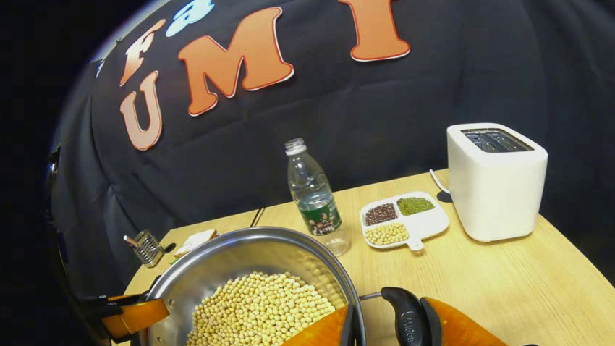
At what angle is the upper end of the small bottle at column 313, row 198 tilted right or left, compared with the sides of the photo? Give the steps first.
Ends: upper column 294, row 139; lower column 337, row 256
Result: 20 deg left
